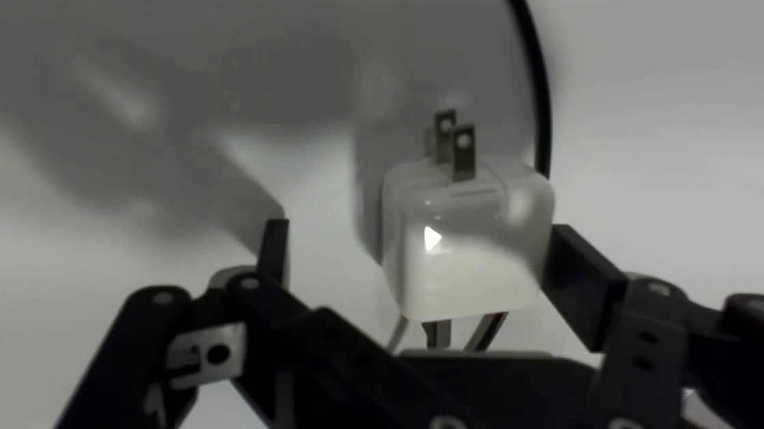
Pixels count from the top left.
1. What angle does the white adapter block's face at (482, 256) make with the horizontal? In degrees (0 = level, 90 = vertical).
2 deg
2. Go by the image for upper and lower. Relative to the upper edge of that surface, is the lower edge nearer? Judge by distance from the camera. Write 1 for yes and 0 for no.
0
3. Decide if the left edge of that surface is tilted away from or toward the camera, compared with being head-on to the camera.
toward
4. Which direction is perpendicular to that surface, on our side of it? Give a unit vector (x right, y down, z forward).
(0.23, 0.46, -0.86)
